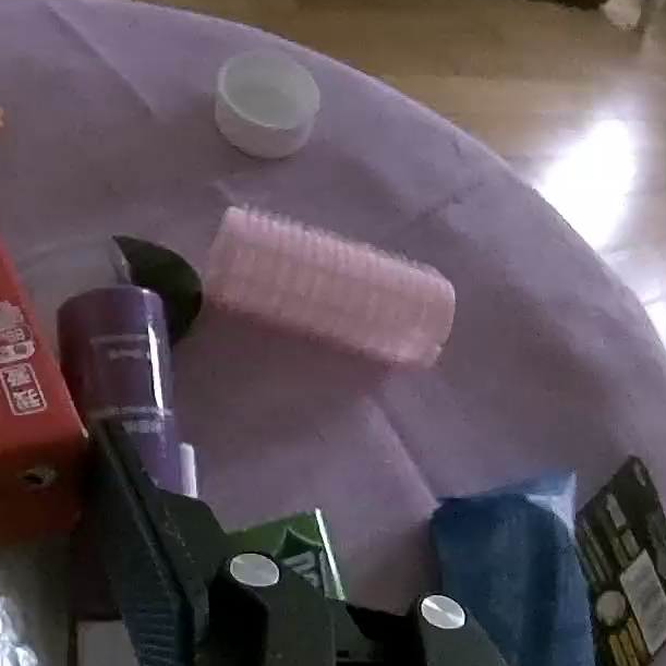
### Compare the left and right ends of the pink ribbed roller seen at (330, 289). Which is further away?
Right

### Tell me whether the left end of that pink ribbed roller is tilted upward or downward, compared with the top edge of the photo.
Up

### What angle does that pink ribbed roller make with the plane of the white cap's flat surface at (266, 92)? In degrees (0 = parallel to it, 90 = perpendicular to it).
3°

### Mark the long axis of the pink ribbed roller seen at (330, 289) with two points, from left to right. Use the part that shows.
(206, 248) and (450, 333)

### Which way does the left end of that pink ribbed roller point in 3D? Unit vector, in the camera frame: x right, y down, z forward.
(-0.92, -0.30, -0.24)

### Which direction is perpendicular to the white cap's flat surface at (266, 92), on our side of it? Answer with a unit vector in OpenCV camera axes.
(0.31, -0.43, -0.85)

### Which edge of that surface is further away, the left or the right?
Right

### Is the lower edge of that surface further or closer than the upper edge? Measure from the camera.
Closer

